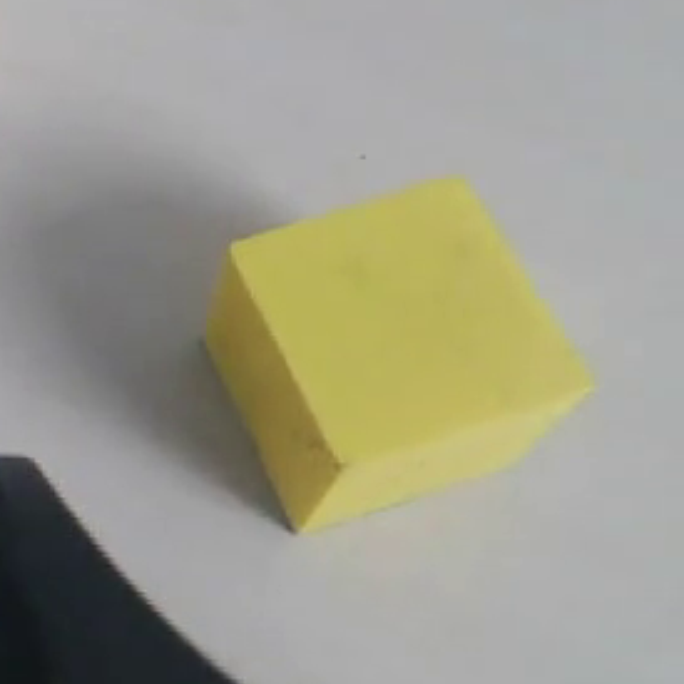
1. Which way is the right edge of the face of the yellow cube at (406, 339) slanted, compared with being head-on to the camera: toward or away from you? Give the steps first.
Normal (right, down, forward): (0.18, -0.37, -0.91)
Result: away from me
